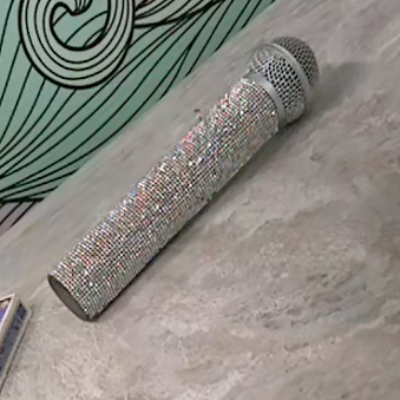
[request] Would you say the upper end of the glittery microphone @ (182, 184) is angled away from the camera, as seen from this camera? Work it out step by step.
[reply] Ends: upper (310, 49); lower (67, 305)
Axis, lower to upper (right, down, forward): (0.68, -0.64, 0.36)
Result: Yep
